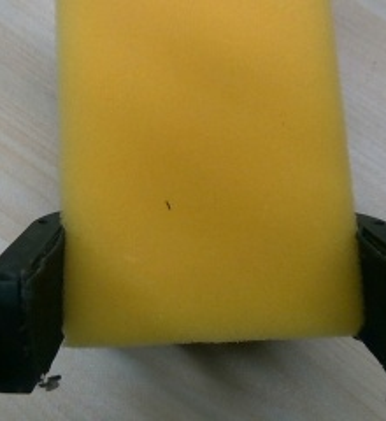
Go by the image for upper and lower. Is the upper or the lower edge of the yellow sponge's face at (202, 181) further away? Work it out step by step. Normal (right, down, forward): x=0.04, y=-0.08, z=-1.00
Result: upper
